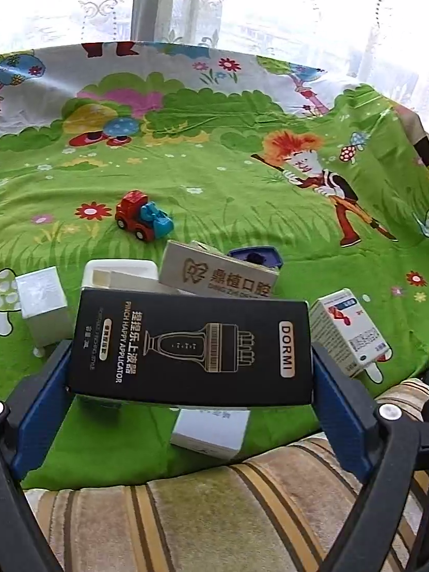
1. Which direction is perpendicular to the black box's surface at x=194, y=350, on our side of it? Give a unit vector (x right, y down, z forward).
x=0.09, y=-0.42, z=-0.90
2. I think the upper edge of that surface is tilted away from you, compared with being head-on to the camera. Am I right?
Yes
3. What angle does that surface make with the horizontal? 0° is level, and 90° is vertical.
14 degrees
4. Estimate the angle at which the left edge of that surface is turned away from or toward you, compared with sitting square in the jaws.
0 degrees
